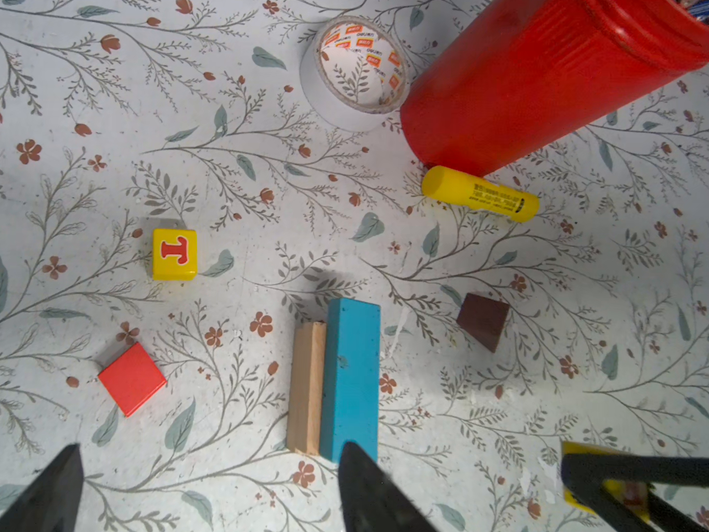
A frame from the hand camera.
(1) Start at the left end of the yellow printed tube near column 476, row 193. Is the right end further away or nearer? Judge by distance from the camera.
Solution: Further away.
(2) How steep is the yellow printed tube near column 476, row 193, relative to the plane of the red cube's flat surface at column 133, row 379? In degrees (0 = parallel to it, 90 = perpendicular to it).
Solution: 2 deg.
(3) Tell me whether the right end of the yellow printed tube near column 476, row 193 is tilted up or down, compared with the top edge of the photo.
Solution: Down.
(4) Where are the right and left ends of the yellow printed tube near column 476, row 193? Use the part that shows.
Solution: column 537, row 211 and column 424, row 177
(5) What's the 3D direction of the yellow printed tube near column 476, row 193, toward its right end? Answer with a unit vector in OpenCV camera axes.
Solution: [0.84, 0.21, 0.50]
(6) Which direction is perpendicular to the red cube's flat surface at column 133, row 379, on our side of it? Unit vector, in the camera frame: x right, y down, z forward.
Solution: [0.57, -0.23, -0.79]
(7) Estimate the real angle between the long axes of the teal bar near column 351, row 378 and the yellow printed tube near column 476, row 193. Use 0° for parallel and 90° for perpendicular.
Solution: 89 deg.
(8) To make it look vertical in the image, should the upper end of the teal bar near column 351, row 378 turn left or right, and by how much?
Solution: Turn it left by 4 deg.
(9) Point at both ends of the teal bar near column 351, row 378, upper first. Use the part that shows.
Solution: column 357, row 299 and column 345, row 466
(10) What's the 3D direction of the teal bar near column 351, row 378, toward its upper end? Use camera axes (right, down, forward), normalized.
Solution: [0.07, -0.95, 0.31]
